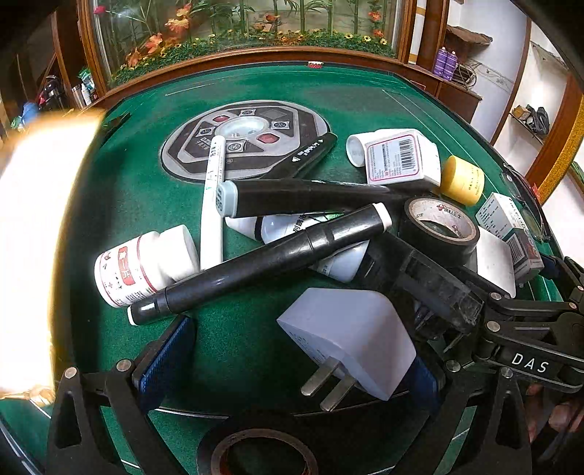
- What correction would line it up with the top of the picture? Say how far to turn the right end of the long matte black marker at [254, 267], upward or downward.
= turn it 22 degrees downward
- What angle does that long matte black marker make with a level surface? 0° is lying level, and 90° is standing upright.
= 14 degrees
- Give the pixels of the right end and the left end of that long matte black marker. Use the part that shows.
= [382, 214] and [128, 318]
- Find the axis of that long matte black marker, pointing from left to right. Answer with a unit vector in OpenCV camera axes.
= x=0.92, y=-0.38, z=-0.01
